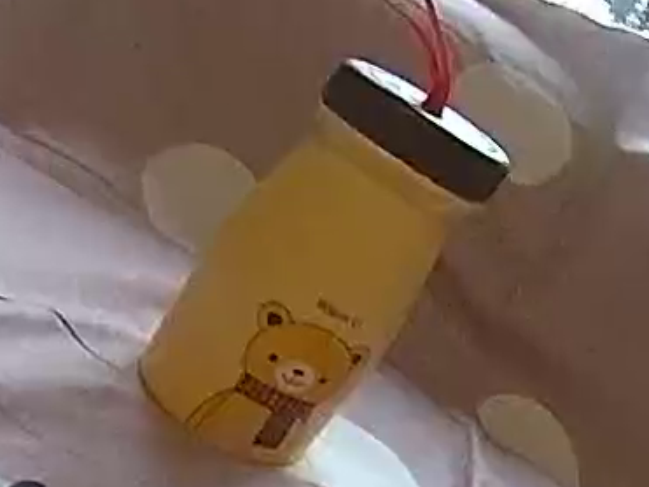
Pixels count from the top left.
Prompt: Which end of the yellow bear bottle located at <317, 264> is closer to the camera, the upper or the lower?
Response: The upper end.

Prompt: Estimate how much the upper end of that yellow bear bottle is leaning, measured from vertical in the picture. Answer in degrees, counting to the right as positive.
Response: 33

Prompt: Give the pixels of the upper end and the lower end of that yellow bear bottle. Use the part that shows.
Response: <431, 96> and <204, 439>

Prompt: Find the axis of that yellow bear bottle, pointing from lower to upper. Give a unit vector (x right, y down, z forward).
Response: [0.53, -0.83, -0.18]

